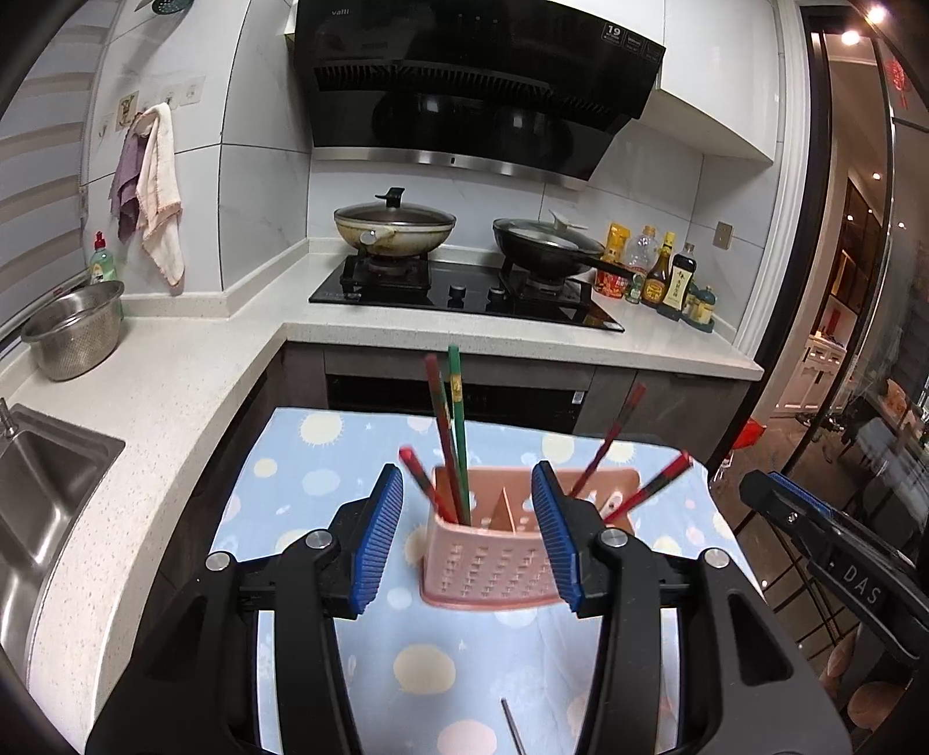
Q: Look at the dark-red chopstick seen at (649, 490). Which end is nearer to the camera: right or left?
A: The right end.
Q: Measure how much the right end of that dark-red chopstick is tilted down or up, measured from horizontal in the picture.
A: Up by 38 degrees.
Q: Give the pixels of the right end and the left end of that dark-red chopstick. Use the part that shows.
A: (690, 456) and (605, 522)
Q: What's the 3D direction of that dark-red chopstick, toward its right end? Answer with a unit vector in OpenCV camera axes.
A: [0.56, -0.69, -0.47]
